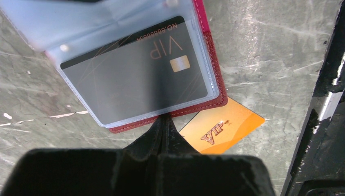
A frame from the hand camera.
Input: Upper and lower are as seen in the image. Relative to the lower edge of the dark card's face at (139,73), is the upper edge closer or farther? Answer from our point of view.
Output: Closer.
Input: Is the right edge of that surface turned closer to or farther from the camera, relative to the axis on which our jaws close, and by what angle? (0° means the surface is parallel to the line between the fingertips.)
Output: Closer to the camera by 2 deg.
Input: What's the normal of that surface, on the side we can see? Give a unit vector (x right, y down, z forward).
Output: [-0.04, 0.54, -0.84]
